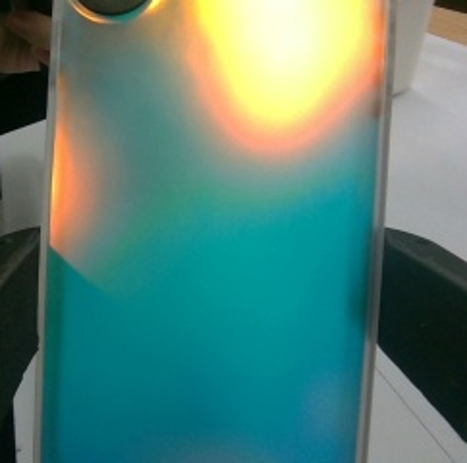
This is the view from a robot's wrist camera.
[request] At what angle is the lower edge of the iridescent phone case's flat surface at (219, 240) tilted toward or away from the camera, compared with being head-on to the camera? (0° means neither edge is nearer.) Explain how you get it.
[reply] Normal (right, down, forward): x=0.14, y=0.06, z=-0.99
Result: 5 degrees away.
